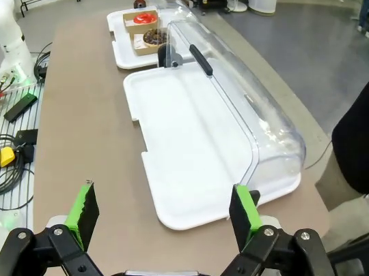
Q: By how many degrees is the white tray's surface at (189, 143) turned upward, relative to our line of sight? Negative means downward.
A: 37
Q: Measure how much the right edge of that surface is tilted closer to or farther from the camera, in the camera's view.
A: Farther by 4 degrees.
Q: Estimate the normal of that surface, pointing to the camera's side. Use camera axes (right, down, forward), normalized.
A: [0.04, -0.62, -0.79]
